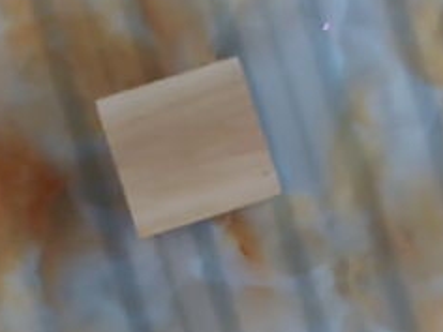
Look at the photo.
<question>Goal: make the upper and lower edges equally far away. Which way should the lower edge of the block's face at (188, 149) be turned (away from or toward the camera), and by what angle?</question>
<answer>turn it 6° away from the camera</answer>
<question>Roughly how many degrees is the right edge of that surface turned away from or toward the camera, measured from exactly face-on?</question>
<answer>0°</answer>
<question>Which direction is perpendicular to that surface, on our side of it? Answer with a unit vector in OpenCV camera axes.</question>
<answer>[0.04, -0.08, -1.00]</answer>
